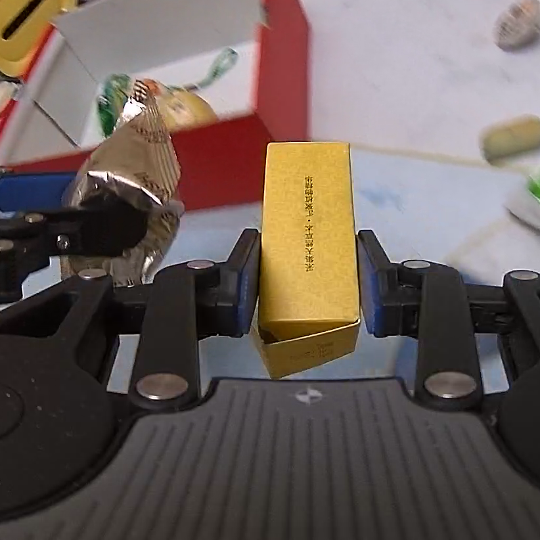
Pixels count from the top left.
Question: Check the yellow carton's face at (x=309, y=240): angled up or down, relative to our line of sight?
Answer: Up

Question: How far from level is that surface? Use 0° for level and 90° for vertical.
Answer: 17 degrees

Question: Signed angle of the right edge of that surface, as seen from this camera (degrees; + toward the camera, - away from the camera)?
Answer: 1

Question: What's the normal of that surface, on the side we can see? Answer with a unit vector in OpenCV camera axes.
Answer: [-0.08, -0.41, -0.91]

